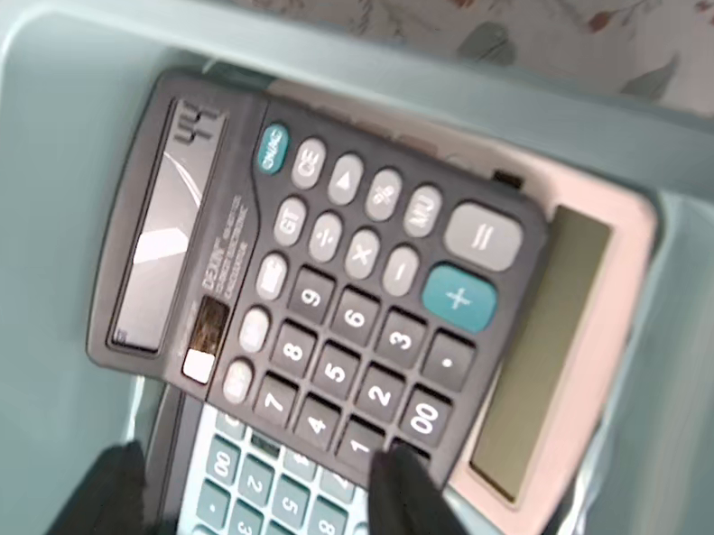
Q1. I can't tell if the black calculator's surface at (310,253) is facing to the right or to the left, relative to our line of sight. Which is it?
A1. to the left

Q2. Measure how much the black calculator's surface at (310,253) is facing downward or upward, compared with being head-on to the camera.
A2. downward by 17°

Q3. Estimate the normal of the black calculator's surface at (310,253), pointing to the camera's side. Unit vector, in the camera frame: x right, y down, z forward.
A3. (-0.13, 0.31, -0.94)

